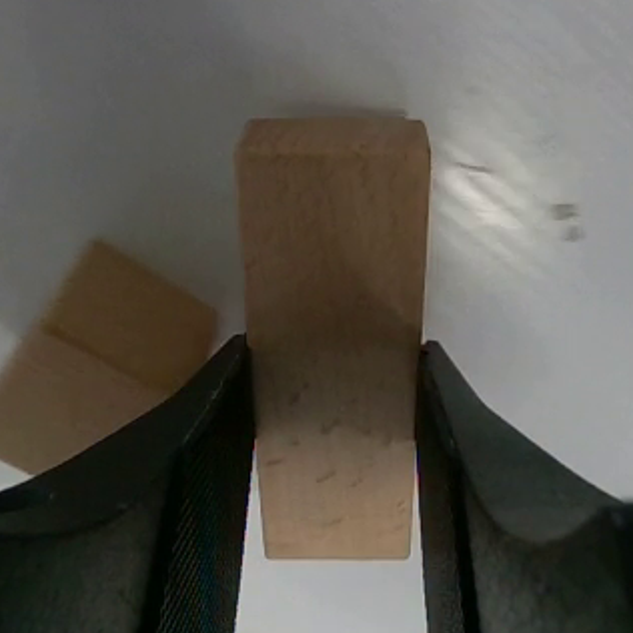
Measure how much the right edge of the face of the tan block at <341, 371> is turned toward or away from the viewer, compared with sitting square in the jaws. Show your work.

Normal (right, down, forward): (-0.02, 0.49, -0.87)
Line between the fingertips: (1.00, 0.01, -0.07)
Result: 3 degrees away.

